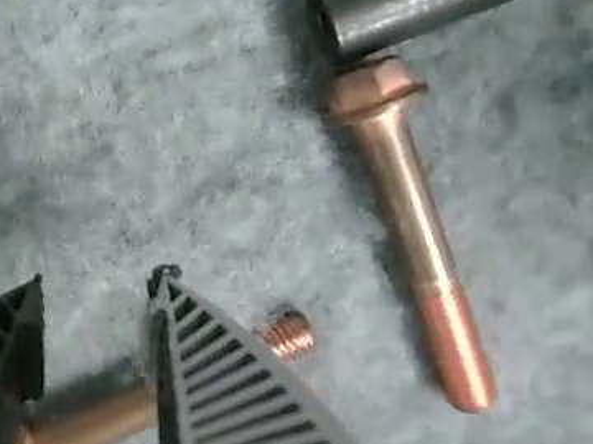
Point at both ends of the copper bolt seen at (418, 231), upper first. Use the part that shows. (363, 66) and (476, 411)
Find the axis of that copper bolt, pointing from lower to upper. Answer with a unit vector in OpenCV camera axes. (-0.30, -0.92, -0.25)
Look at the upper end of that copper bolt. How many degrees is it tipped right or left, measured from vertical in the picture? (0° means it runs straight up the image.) 18° left
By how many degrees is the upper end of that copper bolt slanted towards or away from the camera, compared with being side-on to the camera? 18° towards
